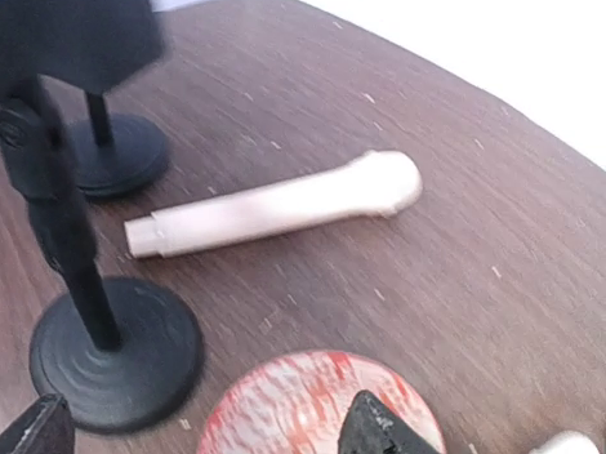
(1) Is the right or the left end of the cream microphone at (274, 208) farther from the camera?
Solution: Right
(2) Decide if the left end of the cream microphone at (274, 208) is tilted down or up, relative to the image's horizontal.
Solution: Down
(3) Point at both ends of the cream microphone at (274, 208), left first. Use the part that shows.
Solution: (127, 242) and (419, 172)
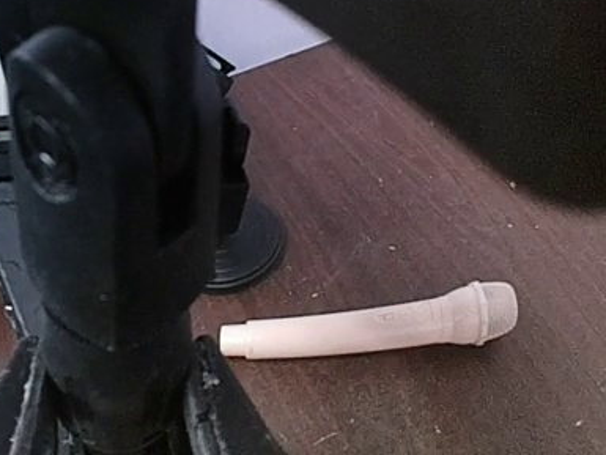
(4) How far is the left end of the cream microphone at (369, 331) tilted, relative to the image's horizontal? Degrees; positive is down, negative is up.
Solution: 7
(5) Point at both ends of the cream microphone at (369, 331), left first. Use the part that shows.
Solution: (221, 342) and (517, 306)
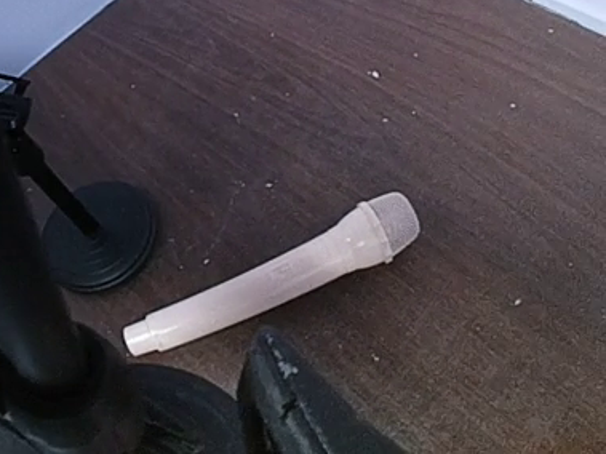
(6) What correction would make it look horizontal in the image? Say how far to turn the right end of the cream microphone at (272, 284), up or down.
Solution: Turn it 25 deg down
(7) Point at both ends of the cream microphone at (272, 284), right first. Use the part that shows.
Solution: (412, 209) and (126, 345)
